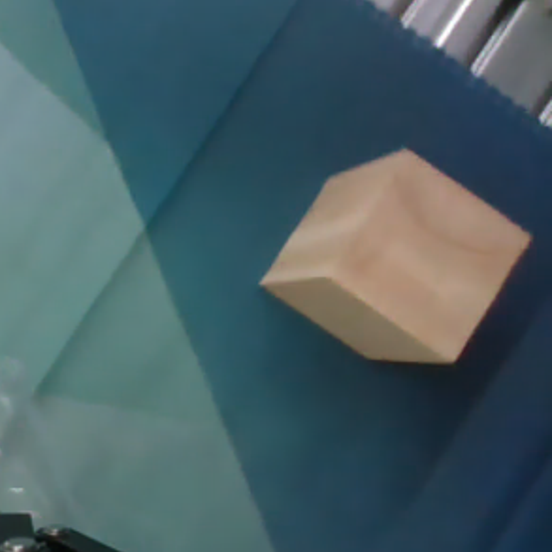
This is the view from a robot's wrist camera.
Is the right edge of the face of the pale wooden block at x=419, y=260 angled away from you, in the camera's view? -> yes
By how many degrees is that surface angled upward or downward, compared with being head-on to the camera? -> 6° up
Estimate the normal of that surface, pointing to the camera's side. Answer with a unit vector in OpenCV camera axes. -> (0.38, -0.07, -0.92)
